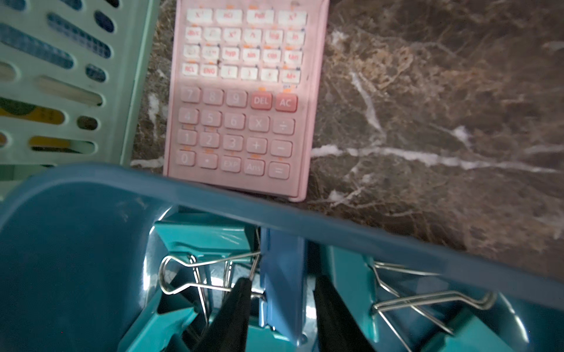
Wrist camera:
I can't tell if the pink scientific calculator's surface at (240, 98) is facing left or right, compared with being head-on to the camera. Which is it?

left

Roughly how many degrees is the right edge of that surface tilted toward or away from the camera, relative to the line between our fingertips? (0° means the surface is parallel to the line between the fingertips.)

7 deg toward the camera

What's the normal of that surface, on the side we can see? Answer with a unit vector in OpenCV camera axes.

x=-0.11, y=0.06, z=-0.99

